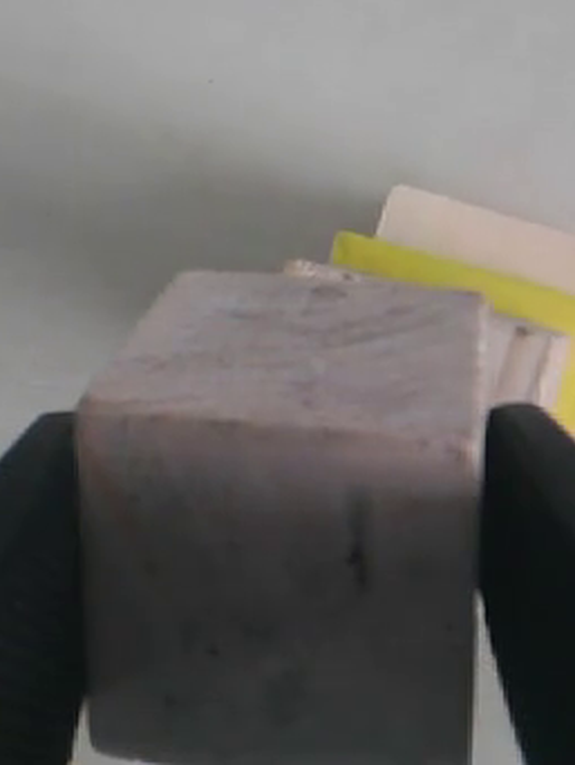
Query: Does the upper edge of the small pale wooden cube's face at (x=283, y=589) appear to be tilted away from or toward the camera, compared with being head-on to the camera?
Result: toward
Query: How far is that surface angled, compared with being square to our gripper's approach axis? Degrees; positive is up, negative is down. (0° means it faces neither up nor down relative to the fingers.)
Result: 8
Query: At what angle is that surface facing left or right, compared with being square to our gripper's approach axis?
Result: left by 12 degrees
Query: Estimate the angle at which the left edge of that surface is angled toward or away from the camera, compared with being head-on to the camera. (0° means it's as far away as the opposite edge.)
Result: away by 13 degrees
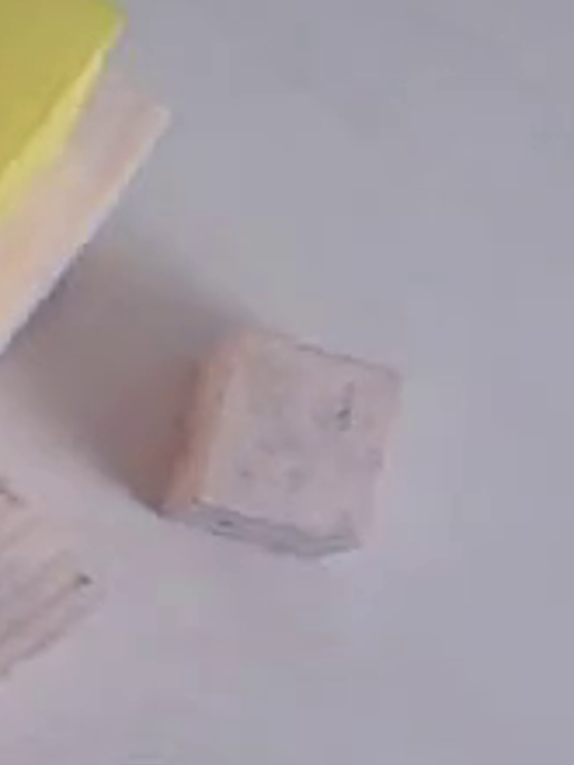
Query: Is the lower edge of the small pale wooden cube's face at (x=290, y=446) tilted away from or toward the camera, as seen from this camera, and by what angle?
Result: toward by 7 degrees
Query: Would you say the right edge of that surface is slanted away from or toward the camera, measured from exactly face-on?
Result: away
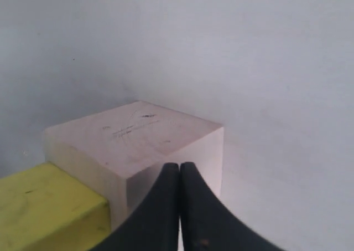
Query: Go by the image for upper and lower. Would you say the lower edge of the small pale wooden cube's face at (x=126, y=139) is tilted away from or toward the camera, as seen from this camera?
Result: toward
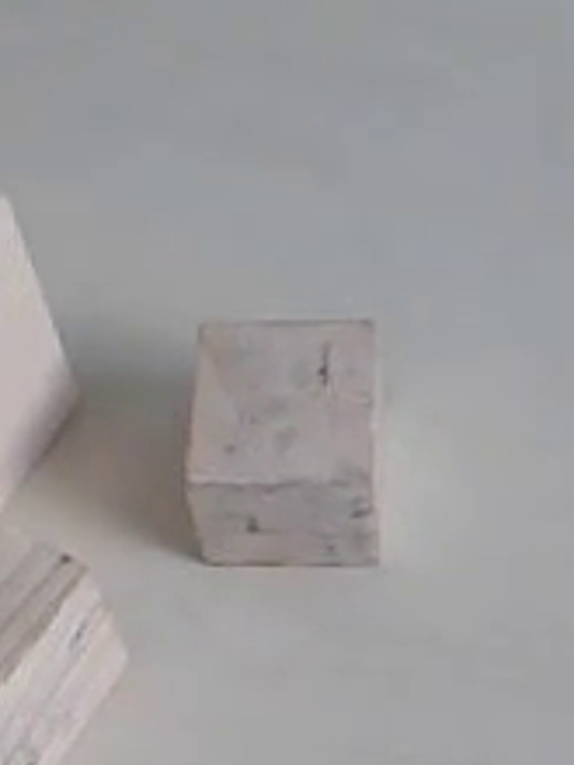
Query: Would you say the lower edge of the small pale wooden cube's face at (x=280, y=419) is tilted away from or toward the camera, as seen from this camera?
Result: toward
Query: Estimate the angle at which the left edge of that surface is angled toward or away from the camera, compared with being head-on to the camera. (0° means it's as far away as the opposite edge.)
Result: away by 5 degrees
